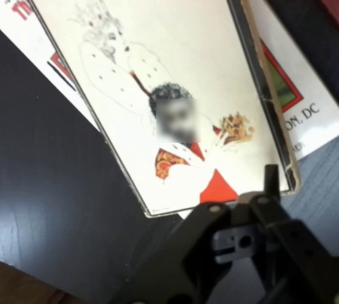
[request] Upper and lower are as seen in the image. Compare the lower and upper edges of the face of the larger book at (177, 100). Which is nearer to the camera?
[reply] Upper
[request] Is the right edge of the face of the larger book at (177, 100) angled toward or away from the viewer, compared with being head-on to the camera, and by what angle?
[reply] Toward by 21°
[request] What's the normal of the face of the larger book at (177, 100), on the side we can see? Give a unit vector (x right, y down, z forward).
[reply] (-0.36, 0.41, -0.84)
